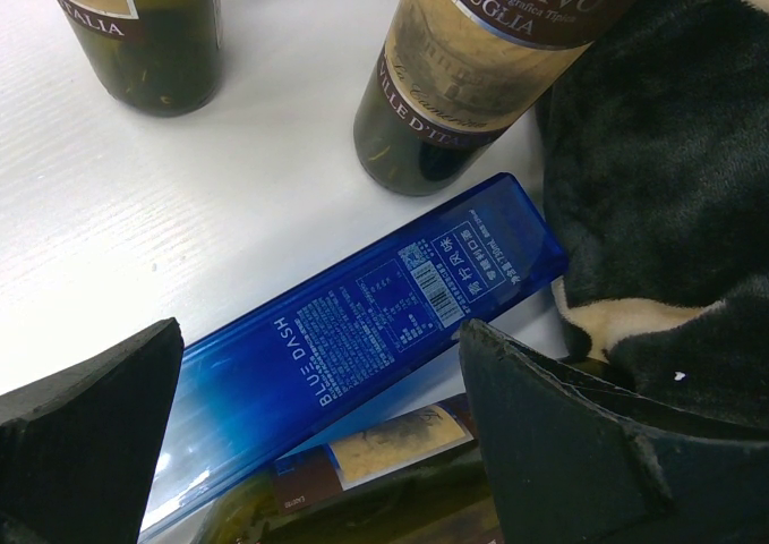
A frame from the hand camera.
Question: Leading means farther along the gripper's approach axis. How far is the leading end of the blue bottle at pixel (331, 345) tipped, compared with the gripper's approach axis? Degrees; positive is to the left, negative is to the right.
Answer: -56

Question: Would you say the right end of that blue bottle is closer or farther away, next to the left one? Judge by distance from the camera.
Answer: farther away

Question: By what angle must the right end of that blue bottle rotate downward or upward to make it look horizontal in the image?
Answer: turn it 35° down

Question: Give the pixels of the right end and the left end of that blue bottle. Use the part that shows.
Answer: (533, 202) and (115, 498)

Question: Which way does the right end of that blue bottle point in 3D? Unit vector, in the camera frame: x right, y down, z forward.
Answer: x=0.78, y=-0.54, z=0.31

